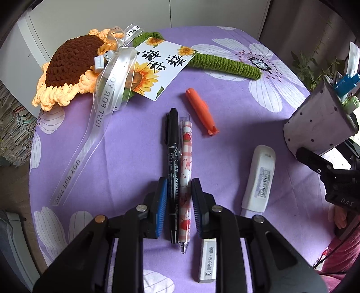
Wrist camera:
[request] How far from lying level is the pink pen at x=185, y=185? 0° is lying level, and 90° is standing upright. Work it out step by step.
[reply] Ends: upper x=187, y=116; lower x=183, y=253
Axis, lower to upper (right, down, forward): x=0.03, y=-0.94, z=0.34
Up: x=-0.01, y=-0.38, z=-0.92
Result: 2°
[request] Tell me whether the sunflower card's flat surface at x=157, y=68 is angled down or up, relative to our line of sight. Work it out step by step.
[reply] Normal (right, down, forward): x=0.07, y=-0.24, z=-0.97
Result: up
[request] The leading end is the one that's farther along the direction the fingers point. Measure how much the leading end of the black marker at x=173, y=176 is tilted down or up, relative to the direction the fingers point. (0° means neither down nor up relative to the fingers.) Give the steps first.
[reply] Ends: upper x=172, y=108; lower x=175, y=243
Axis, lower to upper (right, down, forward): x=-0.03, y=-0.93, z=0.35
Fingers: x=0.00, y=-0.26, z=0.97
Result: 54° up
